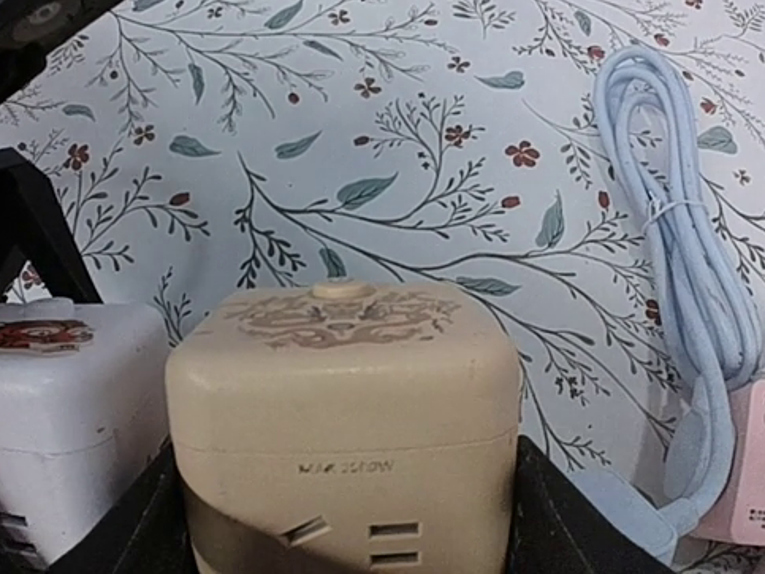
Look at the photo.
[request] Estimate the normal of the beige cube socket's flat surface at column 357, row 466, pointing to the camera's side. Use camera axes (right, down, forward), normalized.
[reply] (0.08, 0.16, -0.98)
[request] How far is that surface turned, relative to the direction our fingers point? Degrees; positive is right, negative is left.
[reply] 1
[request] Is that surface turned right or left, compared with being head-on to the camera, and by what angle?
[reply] 2 deg right.
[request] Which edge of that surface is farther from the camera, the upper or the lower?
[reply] Lower.
